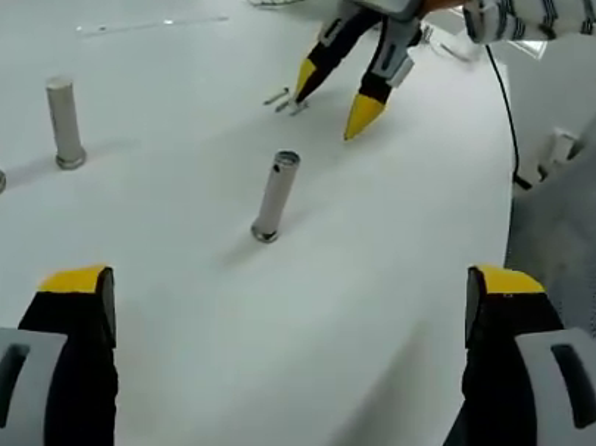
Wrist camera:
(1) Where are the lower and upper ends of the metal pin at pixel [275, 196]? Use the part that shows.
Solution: [261, 241] and [289, 151]
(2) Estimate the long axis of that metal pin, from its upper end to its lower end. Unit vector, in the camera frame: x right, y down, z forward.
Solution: x=-0.26, y=0.62, z=0.74
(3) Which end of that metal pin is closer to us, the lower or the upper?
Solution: the upper end
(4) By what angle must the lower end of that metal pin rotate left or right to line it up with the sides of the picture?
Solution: turn it 18 degrees right
